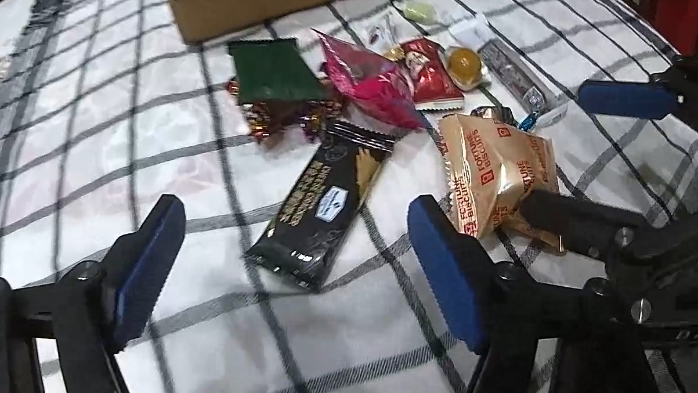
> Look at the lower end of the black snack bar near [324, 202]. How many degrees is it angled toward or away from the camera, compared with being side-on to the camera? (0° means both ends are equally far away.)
22 degrees toward the camera
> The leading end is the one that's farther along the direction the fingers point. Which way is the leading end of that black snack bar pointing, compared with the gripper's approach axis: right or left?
Right
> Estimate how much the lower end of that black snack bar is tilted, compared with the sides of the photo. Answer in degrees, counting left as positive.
30
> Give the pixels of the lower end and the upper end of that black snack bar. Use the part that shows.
[280, 277] and [367, 124]
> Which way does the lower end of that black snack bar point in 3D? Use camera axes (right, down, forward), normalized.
x=-0.42, y=0.82, z=-0.39
